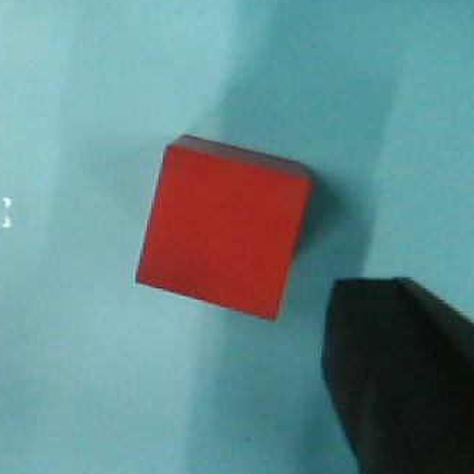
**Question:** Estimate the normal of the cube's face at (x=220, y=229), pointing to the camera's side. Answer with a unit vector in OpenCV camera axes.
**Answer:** (0.00, 0.20, -0.98)

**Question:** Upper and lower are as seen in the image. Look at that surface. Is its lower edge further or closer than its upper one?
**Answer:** Further

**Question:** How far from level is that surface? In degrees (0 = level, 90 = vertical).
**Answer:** 0 degrees

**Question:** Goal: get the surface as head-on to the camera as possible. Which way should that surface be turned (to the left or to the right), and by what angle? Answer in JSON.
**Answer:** {"turn": "right", "degrees": 2}

